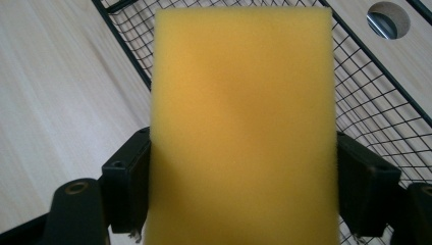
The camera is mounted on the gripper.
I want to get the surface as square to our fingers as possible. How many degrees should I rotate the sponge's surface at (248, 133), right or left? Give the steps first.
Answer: Normal (right, down, forward): (-0.01, -0.03, -1.00)
Fingers: (-0.01, -0.31, 0.95)
Result: turn it 1° right
